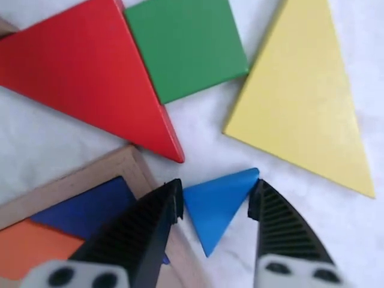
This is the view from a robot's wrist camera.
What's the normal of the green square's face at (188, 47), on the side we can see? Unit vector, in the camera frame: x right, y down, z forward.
x=-0.06, y=0.33, z=-0.94
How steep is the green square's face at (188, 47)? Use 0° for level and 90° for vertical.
3 degrees
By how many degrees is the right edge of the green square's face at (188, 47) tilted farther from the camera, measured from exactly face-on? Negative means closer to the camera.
-4
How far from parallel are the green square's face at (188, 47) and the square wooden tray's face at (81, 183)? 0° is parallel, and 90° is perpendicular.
2 degrees
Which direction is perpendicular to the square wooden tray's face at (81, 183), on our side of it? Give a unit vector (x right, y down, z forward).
x=-0.07, y=0.36, z=-0.93
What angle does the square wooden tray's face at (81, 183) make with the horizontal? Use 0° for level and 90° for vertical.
1 degree
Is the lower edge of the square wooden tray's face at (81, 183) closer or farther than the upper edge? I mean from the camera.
farther
